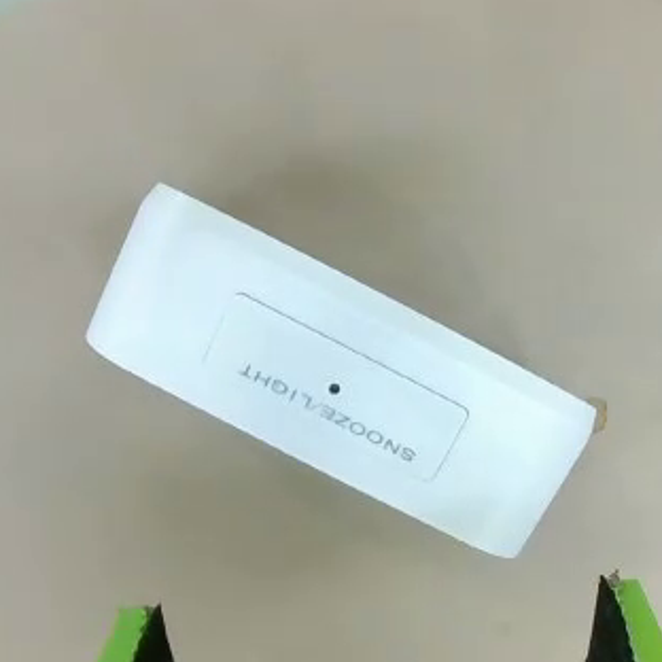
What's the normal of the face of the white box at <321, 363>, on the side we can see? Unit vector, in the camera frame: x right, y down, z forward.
[-0.04, 0.06, -1.00]
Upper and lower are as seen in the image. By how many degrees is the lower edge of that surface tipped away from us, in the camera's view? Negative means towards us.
6
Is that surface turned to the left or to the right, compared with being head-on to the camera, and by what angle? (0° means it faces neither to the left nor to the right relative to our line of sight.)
3° to the left
